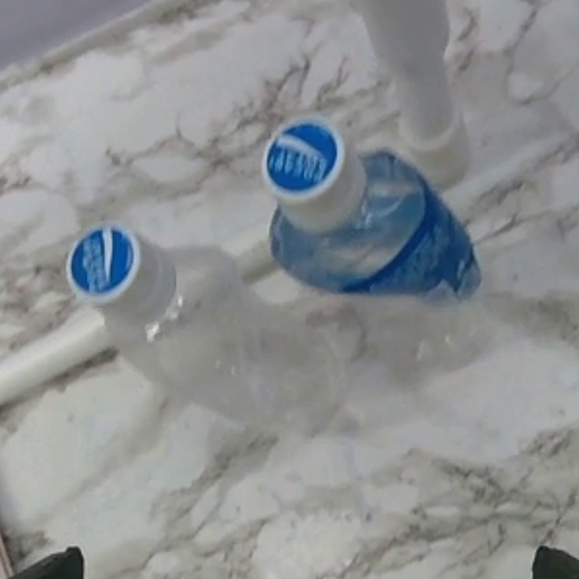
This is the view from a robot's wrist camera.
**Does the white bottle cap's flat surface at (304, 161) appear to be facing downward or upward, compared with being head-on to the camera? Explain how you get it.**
Normal (right, down, forward): x=-0.33, y=-0.28, z=-0.90
Result: upward

